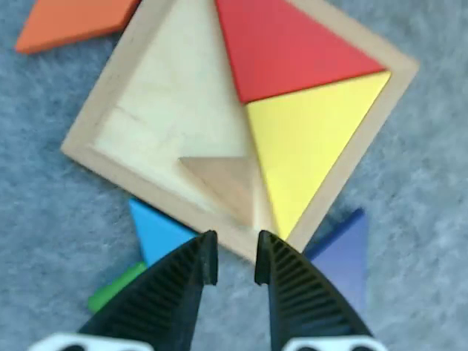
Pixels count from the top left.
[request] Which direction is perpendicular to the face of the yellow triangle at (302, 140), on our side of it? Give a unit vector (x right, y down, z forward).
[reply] [0.02, 0.10, -0.99]
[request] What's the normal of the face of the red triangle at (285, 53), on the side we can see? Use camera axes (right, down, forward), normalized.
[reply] [0.03, 0.11, -0.99]
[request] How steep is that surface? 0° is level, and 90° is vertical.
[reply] 3°
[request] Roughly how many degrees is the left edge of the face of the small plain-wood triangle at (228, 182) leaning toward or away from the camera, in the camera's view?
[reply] 1° toward
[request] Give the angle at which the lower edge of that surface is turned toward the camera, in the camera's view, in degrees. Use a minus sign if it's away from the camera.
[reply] -7
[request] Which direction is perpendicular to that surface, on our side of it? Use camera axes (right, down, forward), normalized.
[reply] [0.03, 0.09, -1.00]
